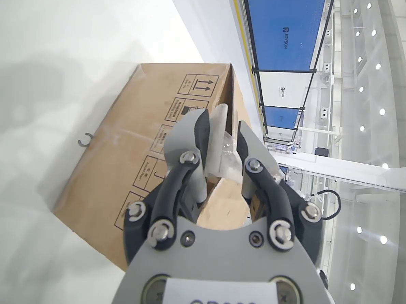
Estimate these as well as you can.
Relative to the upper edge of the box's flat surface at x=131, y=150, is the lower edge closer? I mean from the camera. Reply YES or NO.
YES
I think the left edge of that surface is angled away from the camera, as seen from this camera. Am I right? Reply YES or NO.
YES
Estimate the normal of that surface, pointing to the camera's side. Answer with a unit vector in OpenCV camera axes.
[-0.38, -0.30, -0.87]
